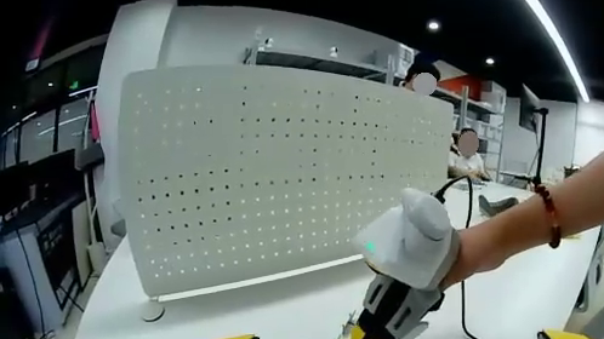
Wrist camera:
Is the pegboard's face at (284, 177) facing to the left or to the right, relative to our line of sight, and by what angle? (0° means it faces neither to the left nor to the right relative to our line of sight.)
right by 16°
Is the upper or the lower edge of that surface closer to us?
upper
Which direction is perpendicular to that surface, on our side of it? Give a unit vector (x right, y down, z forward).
[0.34, 0.12, -0.93]
